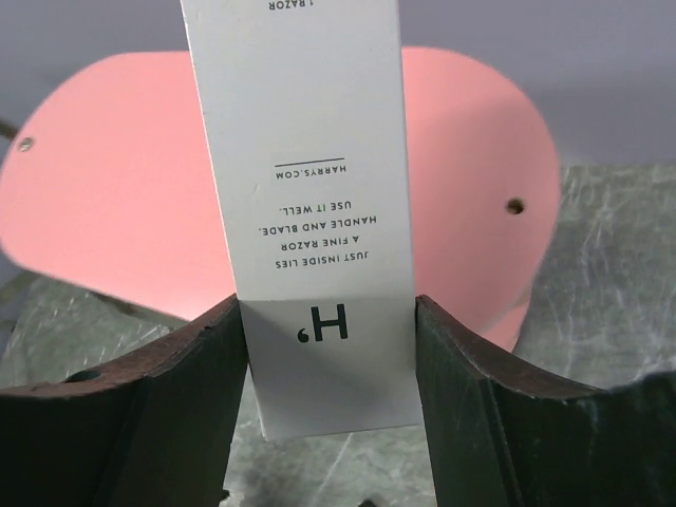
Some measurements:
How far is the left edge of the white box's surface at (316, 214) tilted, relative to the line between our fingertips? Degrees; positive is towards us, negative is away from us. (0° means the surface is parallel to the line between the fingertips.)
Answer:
2
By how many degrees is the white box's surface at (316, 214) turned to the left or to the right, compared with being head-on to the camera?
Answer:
Left by 3 degrees.
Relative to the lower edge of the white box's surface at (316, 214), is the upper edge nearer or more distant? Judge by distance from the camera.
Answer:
Nearer.
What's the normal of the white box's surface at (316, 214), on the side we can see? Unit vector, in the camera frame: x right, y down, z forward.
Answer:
x=0.01, y=0.27, z=-0.96
